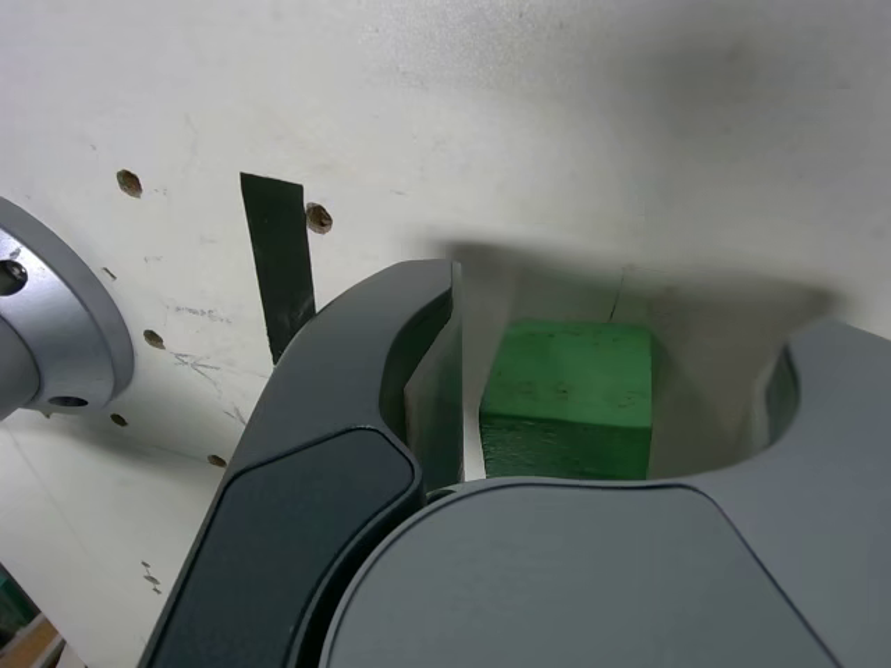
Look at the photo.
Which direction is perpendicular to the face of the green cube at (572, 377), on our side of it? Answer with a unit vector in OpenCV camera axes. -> (-0.11, -0.81, -0.58)
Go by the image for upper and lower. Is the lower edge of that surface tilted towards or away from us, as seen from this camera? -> Towards us
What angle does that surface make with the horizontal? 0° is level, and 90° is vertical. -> 90 deg
